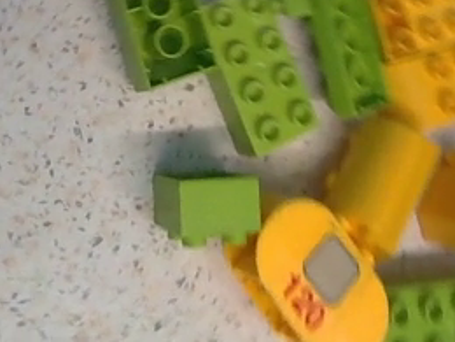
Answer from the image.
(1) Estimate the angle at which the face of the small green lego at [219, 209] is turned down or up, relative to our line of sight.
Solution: 8° down
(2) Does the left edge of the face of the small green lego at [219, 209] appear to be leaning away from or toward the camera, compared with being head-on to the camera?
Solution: toward the camera
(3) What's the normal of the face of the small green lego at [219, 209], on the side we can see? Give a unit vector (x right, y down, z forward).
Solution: x=0.37, y=0.08, z=-0.92
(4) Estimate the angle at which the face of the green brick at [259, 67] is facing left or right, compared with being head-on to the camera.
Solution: 26° right
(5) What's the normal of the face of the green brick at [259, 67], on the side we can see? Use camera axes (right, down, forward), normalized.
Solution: x=0.39, y=0.06, z=-0.92
